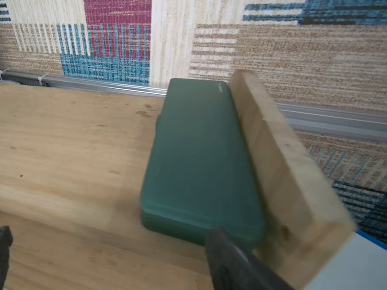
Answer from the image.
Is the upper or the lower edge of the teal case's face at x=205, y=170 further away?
upper

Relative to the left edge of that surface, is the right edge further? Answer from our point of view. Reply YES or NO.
YES

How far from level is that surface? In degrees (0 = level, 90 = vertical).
3°

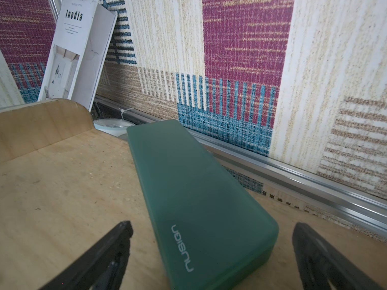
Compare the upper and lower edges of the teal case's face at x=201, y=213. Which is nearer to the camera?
lower

